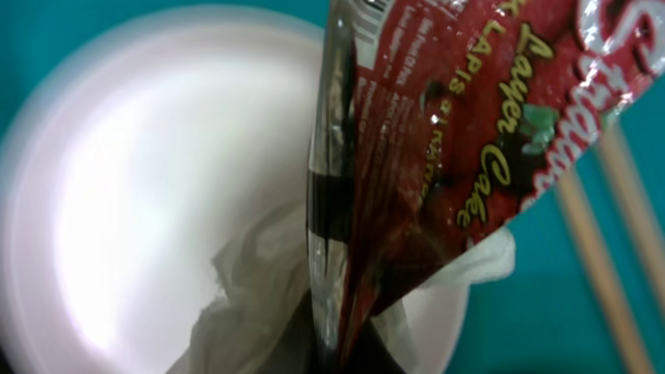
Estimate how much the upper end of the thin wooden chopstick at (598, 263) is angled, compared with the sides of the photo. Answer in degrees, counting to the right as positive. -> -22
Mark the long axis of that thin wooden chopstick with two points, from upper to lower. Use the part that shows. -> (563, 172) and (643, 373)
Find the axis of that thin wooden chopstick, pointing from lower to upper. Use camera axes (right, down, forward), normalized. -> [-0.39, -0.92, -0.04]
